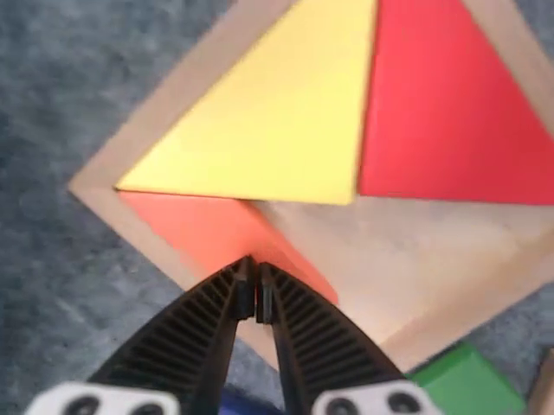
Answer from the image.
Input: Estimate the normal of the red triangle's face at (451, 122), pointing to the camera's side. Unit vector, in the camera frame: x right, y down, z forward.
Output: [0.00, 0.33, -0.94]
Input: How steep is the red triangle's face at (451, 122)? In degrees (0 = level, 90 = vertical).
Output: 3 degrees
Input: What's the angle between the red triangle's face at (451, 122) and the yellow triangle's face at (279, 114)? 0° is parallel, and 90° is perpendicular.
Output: 2 degrees
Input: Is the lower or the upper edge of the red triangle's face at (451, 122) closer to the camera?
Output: the upper edge
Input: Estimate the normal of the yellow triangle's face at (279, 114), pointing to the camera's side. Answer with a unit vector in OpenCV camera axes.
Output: [-0.02, 0.33, -0.94]
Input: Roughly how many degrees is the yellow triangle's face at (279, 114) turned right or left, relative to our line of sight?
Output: left by 1 degree
